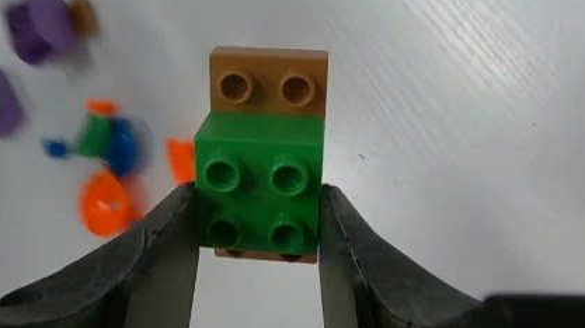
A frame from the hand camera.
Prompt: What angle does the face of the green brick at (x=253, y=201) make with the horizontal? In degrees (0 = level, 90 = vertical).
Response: 30 degrees

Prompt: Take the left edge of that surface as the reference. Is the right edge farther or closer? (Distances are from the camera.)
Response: Closer

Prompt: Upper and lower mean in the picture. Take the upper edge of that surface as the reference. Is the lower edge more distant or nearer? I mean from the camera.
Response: More distant

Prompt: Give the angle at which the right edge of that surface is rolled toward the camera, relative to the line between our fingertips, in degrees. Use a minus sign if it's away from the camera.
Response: 5

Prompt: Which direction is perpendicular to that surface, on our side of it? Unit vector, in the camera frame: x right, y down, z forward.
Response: (-0.07, 0.35, -0.93)

